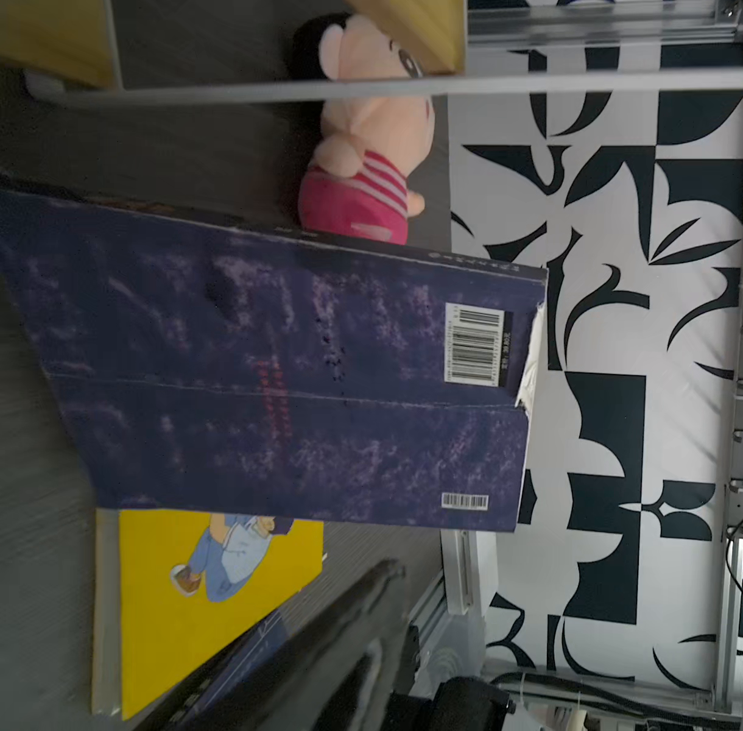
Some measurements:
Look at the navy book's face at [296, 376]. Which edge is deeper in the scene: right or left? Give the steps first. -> Normal (right, down, forward): x=-0.38, y=0.41, z=-0.83
Result: Left
